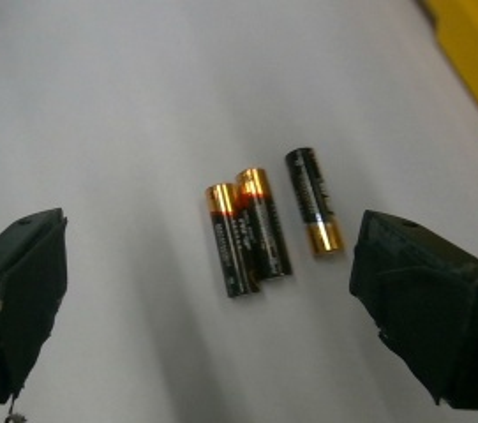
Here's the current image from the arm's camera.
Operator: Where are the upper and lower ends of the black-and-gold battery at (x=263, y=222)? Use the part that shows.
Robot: (x=247, y=169) and (x=279, y=276)
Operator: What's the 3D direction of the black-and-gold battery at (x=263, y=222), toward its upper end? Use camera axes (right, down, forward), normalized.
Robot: [-0.26, -0.93, 0.25]
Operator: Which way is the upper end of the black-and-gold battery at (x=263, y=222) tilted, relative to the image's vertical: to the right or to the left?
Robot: to the left
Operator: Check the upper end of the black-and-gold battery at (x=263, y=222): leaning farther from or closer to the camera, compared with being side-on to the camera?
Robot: farther from the camera
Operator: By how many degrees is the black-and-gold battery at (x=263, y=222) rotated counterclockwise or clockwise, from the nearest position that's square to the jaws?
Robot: counterclockwise by 15 degrees
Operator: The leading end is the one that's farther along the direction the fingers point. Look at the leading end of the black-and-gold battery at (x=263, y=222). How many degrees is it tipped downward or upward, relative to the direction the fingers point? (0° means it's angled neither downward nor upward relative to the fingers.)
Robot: upward by 55 degrees
